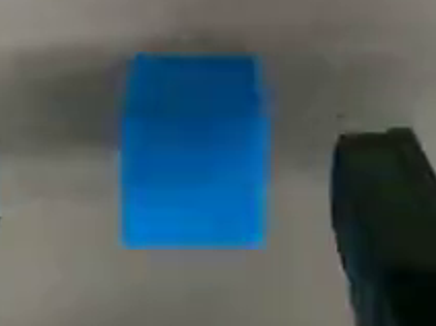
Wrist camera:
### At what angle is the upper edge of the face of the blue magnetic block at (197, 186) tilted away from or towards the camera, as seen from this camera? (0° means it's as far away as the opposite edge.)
34° towards the camera.

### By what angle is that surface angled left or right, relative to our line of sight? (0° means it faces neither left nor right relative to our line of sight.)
1° right.

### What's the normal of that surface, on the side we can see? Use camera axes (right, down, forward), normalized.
(0.03, 0.53, -0.85)

